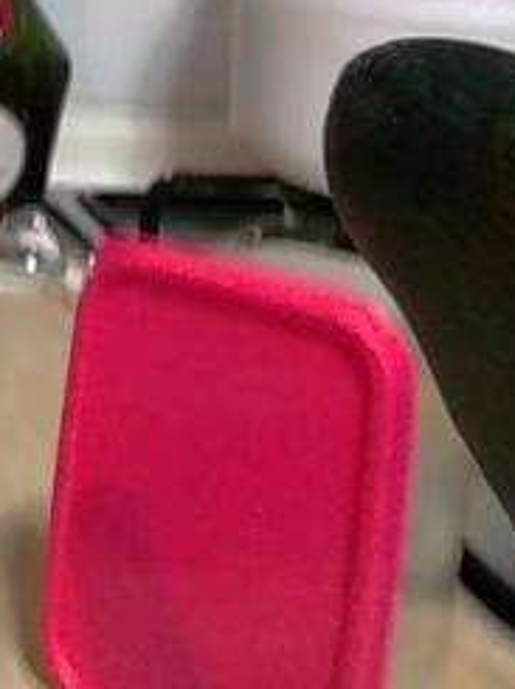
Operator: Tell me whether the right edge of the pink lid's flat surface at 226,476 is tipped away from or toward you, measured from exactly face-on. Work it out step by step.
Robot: Normal (right, down, forward): x=-0.45, y=0.16, z=-0.88
Result: toward
